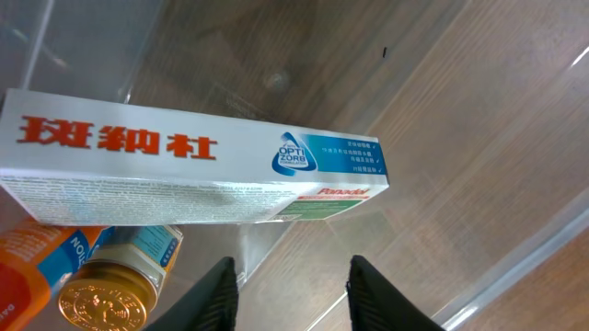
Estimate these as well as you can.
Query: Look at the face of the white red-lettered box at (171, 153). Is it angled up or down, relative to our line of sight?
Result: Up
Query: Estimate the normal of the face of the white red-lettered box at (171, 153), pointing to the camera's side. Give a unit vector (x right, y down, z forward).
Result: (0.44, -0.35, -0.83)
